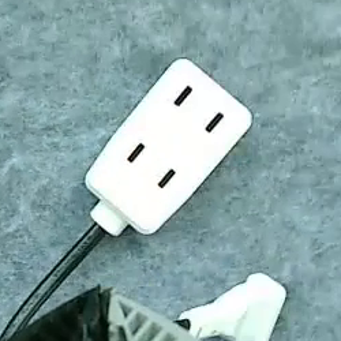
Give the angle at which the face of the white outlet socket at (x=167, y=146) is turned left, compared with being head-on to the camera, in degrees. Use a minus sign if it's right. -2
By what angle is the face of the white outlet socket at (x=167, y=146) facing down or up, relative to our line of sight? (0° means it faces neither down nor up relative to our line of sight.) 3 degrees down.
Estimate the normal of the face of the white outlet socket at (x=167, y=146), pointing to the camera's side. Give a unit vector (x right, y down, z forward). x=0.04, y=0.09, z=-1.00
